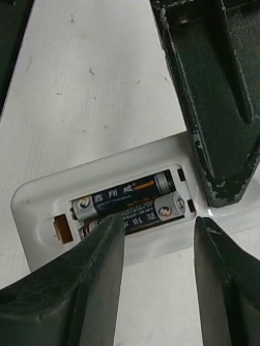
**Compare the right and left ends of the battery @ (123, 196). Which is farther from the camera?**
the left end

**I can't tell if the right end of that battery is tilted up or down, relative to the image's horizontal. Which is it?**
up

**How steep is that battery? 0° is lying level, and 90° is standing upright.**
33 deg

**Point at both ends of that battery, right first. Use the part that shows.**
(172, 179) and (72, 214)

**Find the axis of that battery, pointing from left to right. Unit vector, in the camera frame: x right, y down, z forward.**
(0.93, -0.33, -0.16)

